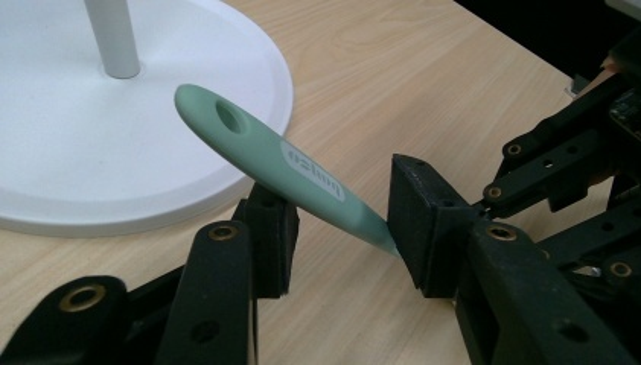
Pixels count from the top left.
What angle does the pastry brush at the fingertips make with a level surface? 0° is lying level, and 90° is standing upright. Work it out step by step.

Ends: right (404, 250); left (173, 94)
Axis, left to right (right, down, forward): x=0.68, y=0.48, z=0.55
Up: x=0.31, y=-0.53, z=-0.79
Result: 28°

